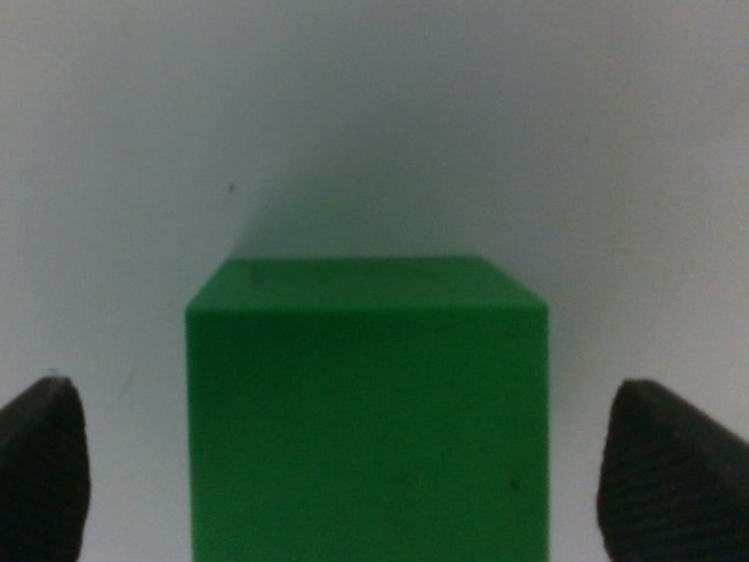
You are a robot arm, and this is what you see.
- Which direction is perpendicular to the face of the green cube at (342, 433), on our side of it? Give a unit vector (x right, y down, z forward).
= (0.11, 0.13, -0.99)
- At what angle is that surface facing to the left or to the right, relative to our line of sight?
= To the right by 4 degrees.
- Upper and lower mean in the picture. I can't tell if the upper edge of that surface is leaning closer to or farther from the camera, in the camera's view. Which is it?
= Closer to the camera.
